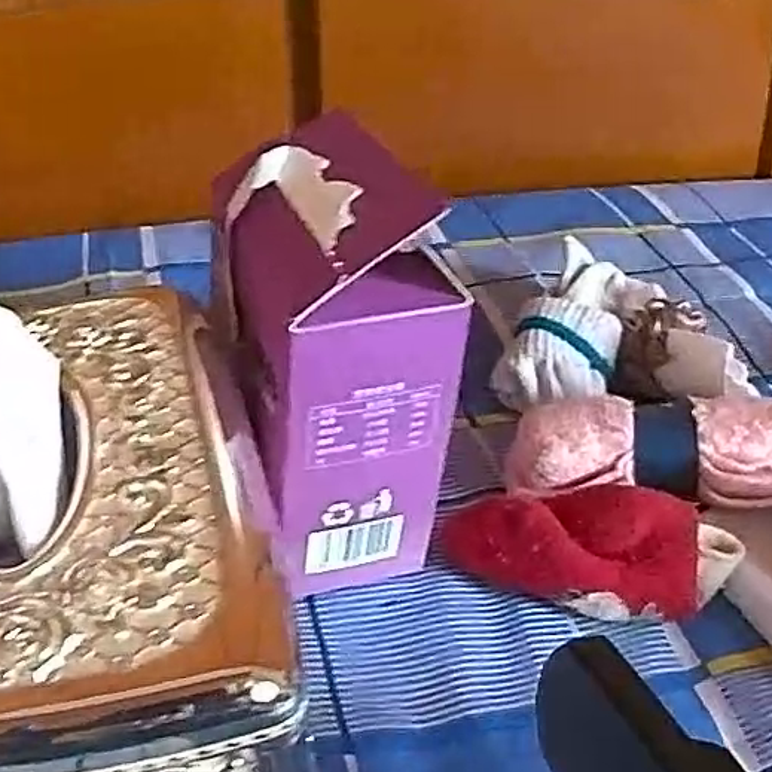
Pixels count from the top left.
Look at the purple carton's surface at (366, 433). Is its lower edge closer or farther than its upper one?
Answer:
Farther.
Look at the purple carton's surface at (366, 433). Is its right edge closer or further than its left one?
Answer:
Further.
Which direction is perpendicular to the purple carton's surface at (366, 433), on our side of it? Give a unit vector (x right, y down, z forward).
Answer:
[0.40, 0.56, -0.73]
